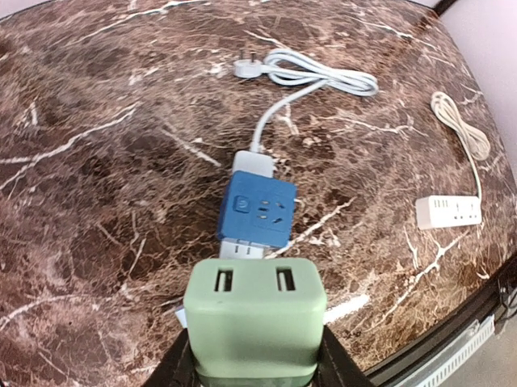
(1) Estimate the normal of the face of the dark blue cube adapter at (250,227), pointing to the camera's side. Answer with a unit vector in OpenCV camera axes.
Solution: x=0.23, y=-0.21, z=-0.95
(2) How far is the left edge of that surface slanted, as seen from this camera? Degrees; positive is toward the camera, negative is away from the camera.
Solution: 12
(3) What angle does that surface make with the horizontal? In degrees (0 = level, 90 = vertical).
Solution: 1 degree
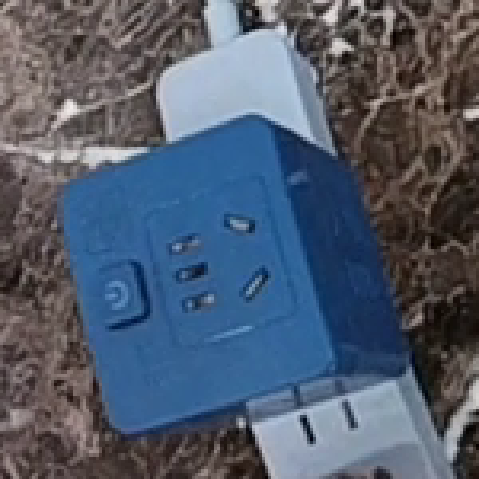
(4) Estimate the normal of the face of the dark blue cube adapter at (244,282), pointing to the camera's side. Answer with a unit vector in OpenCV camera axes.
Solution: x=-0.42, y=-0.12, z=-0.90
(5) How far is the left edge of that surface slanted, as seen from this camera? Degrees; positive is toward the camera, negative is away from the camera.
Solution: -25
